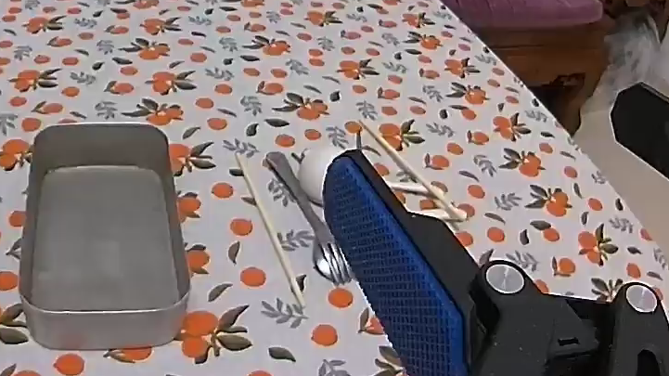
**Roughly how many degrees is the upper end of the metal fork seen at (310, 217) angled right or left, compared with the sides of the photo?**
left by 27 degrees

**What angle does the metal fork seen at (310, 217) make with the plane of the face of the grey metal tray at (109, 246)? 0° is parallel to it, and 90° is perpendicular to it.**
2 degrees

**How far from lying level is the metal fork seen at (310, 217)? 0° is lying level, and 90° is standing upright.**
1 degree

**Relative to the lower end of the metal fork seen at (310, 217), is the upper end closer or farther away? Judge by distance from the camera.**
farther away

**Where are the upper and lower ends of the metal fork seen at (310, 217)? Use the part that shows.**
(275, 150) and (344, 285)

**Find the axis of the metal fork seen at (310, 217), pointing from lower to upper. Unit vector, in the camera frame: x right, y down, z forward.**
x=-0.42, y=-0.68, z=0.60

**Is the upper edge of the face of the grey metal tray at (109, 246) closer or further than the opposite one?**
further

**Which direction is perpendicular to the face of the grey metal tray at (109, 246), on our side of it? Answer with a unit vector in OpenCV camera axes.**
x=0.23, y=-0.70, z=-0.67

